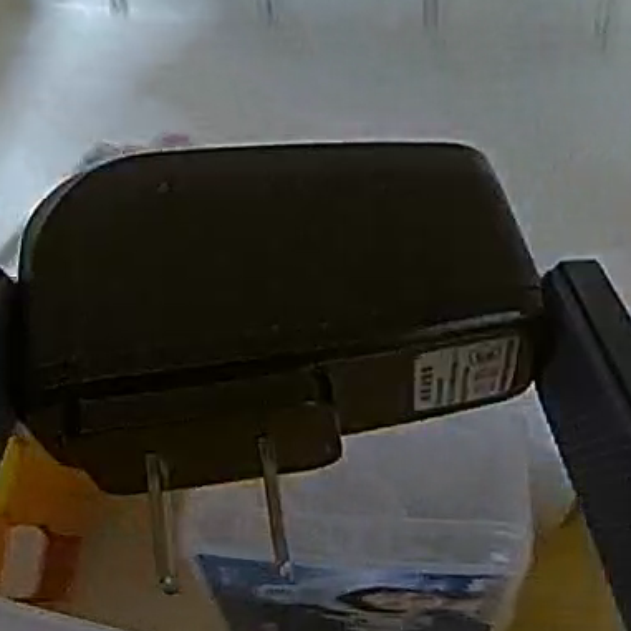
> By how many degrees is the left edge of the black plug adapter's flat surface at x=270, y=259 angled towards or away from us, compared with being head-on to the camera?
towards by 1°
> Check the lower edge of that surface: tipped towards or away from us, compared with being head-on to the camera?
towards
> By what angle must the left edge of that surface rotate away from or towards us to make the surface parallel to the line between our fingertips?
turn it away from us by 1°
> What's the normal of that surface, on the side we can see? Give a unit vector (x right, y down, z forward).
x=0.04, y=-0.51, z=-0.86
